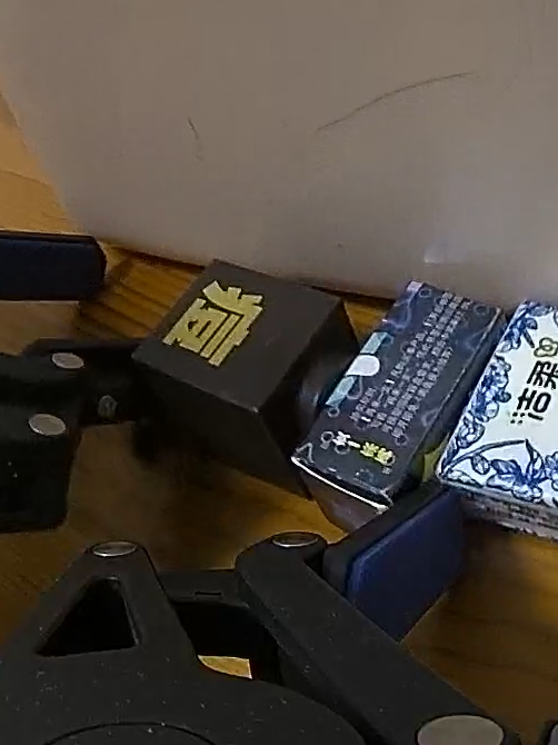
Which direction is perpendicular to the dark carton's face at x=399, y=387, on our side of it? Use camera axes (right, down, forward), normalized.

x=-0.29, y=-0.61, z=-0.74

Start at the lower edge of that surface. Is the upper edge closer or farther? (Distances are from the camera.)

farther

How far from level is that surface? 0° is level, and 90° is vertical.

3°

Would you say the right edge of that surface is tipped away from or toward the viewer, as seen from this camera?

toward

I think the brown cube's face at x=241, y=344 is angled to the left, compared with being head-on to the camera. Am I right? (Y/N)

Y

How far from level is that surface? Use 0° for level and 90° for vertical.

2°

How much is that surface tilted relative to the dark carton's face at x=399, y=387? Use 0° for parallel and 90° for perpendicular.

2°

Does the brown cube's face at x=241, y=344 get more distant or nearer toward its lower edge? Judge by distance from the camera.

nearer

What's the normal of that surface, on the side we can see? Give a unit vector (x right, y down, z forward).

x=-0.29, y=-0.64, z=-0.71

